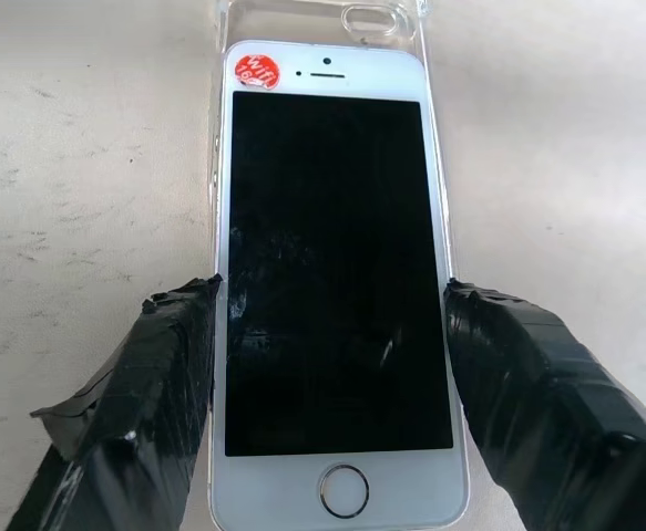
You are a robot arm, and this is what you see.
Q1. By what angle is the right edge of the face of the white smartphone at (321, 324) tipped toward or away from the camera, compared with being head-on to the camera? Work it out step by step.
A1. Normal (right, down, forward): (0.18, -0.28, -0.94)
Result: 10 degrees away

